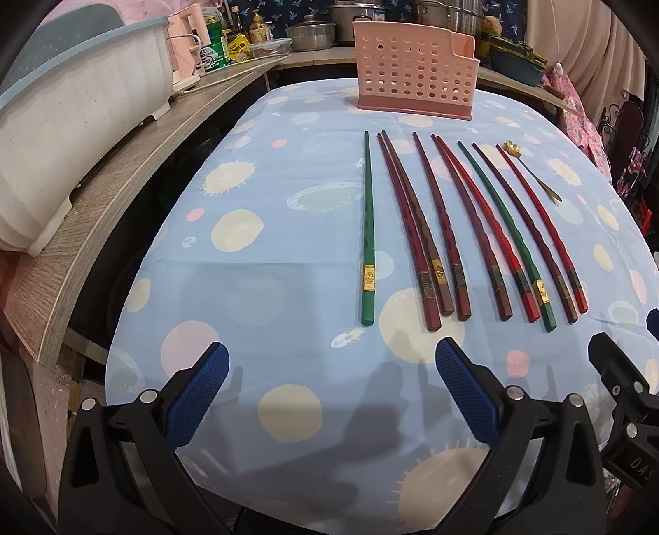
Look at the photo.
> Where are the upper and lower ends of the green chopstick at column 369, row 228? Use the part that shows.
column 365, row 131 and column 367, row 325
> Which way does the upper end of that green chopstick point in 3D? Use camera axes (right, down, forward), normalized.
x=0.09, y=-0.82, z=0.57
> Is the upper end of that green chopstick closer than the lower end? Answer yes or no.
No.
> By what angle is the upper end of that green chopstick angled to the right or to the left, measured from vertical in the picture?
1 deg left.
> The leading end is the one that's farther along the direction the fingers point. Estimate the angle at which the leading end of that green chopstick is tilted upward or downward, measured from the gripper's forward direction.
40 deg up.
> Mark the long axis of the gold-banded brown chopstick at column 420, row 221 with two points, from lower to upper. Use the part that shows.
column 450, row 315 and column 381, row 130
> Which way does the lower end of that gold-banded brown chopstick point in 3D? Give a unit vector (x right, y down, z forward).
x=0.03, y=0.82, z=-0.57
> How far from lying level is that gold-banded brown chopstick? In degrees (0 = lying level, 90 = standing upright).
1 deg.
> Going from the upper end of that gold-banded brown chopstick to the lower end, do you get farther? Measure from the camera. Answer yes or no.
No.
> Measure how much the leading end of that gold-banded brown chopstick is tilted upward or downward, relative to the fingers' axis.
39 deg up.
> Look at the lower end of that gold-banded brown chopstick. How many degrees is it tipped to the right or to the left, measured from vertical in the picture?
20 deg right.
